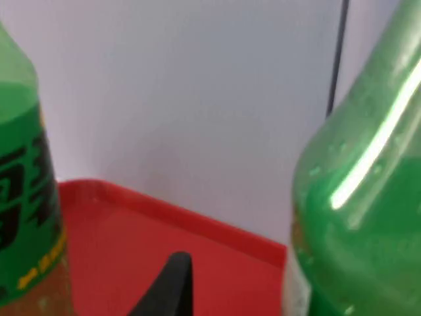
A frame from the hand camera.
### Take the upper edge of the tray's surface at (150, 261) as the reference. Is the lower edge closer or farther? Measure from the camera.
closer

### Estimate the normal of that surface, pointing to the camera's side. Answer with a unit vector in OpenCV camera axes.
[-0.02, -0.88, -0.48]

